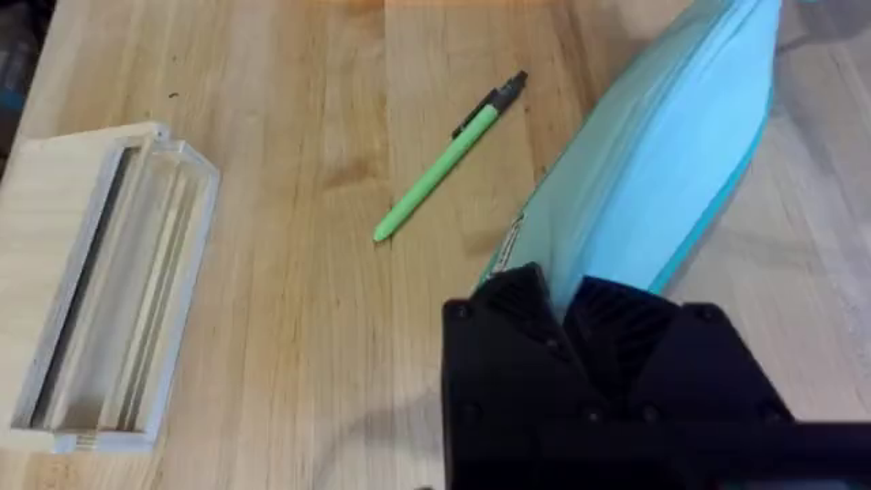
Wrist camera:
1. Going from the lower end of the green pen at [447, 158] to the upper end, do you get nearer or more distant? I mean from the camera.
More distant
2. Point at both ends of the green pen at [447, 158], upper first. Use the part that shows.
[523, 70] and [376, 241]
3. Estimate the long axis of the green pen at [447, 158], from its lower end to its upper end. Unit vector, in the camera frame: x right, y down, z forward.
(0.63, -0.76, 0.17)
